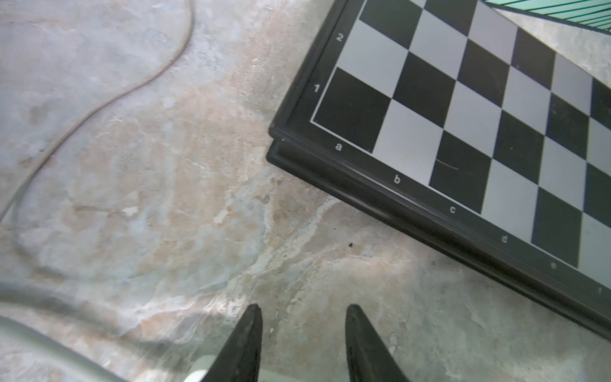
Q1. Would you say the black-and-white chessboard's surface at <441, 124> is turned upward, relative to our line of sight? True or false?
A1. True.

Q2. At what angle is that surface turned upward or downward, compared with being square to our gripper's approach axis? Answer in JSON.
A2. {"direction": "up", "degrees": 38}

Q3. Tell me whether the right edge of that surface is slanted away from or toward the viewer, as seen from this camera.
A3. Away.

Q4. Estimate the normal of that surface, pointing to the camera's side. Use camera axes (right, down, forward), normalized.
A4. (0.19, -0.20, -0.96)

